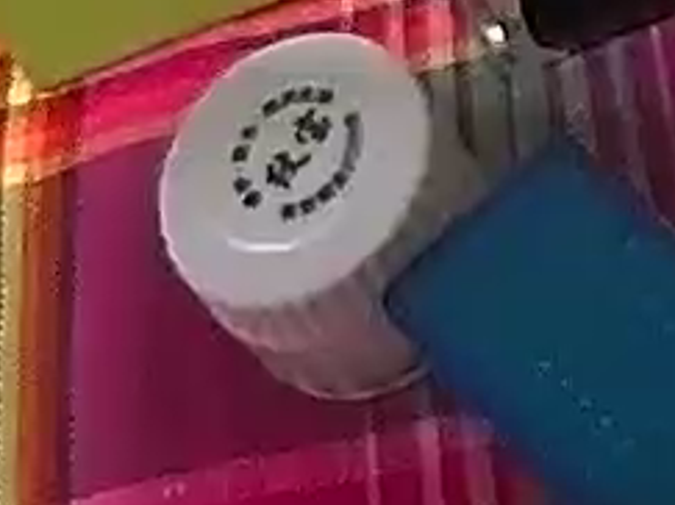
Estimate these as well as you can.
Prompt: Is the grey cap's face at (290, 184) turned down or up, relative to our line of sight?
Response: up

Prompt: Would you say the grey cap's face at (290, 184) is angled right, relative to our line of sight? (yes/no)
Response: no

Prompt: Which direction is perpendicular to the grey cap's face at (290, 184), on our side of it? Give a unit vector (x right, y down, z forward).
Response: [-0.41, -0.47, -0.78]

